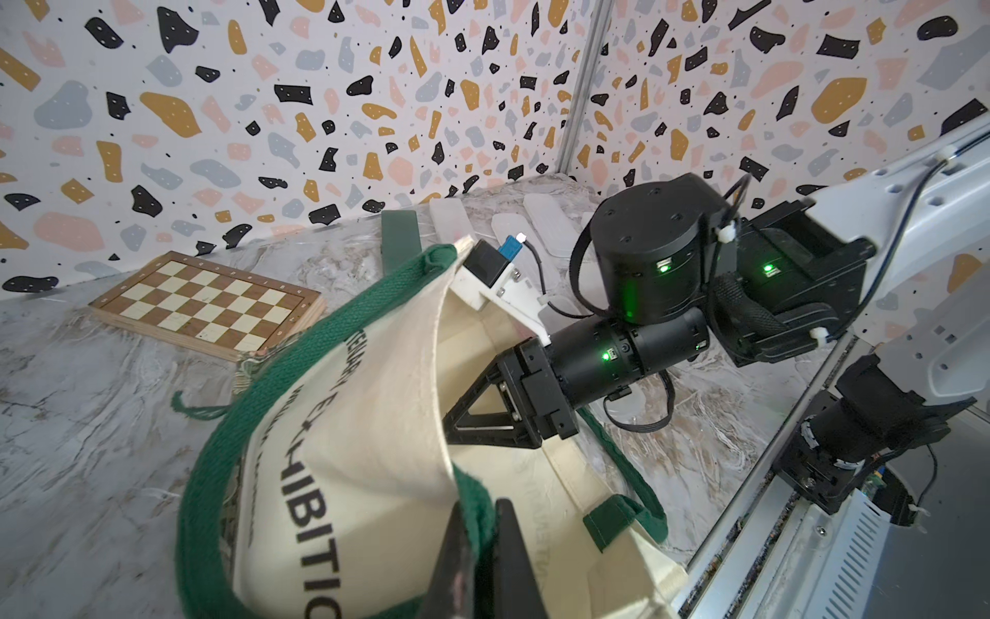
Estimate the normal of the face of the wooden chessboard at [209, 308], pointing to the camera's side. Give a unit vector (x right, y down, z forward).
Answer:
(0.16, -0.72, -0.68)
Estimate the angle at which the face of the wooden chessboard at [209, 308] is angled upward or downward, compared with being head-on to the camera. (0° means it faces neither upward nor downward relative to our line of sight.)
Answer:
49° upward
